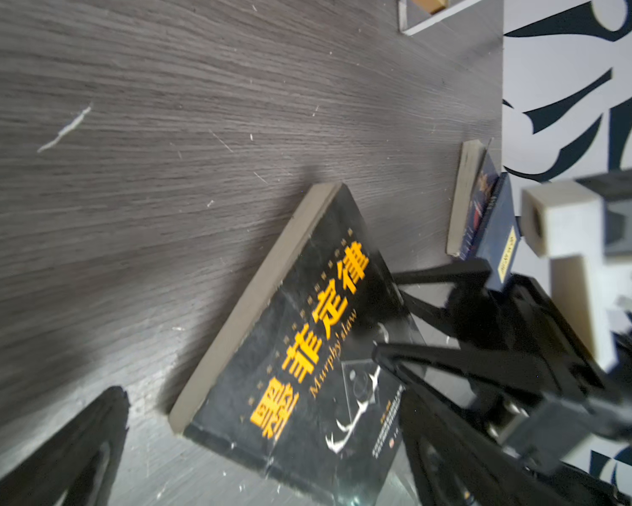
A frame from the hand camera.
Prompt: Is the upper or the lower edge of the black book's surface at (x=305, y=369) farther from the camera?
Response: Lower

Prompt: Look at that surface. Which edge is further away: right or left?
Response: Right

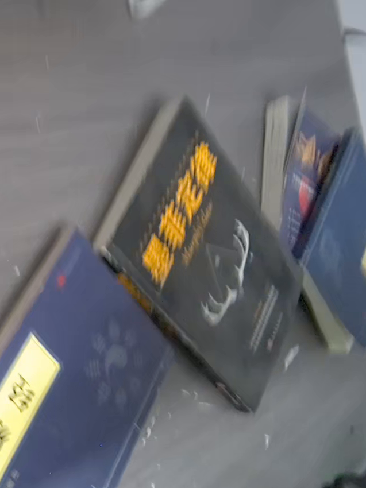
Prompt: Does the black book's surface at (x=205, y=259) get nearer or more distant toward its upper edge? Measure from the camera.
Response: More distant

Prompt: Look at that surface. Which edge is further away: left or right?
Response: Right

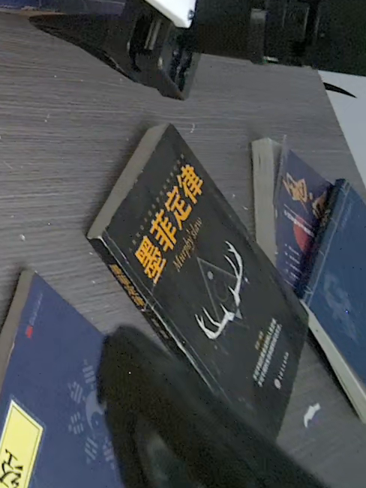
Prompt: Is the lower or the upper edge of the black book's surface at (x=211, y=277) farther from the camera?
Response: Upper

